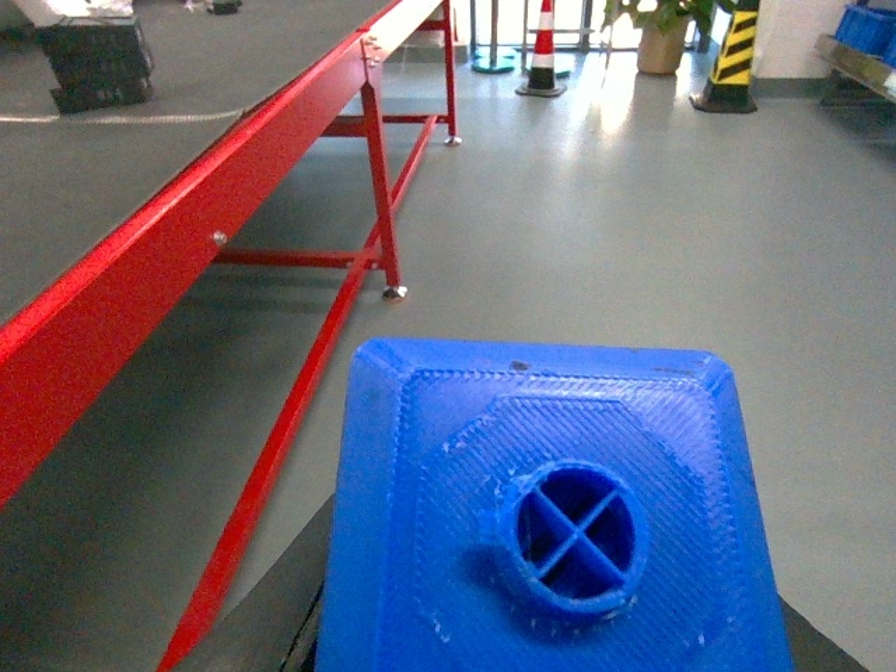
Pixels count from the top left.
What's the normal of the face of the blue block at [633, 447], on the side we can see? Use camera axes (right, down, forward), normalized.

(0.01, -0.18, -0.98)

